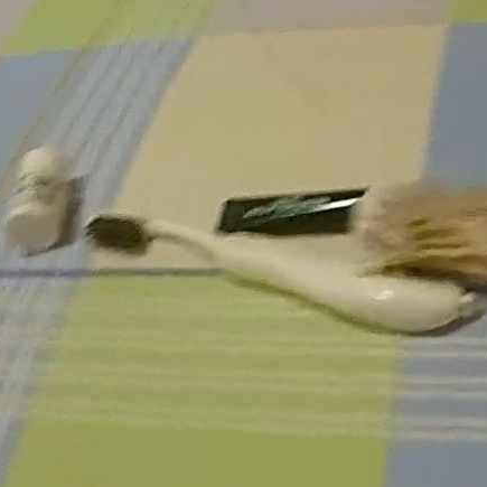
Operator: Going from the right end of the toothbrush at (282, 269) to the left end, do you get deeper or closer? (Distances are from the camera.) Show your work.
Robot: Ends: left (91, 212); right (473, 327)
Axis, right to left (right, down, forward): x=-0.78, y=-0.23, z=0.58
Result: Deeper.
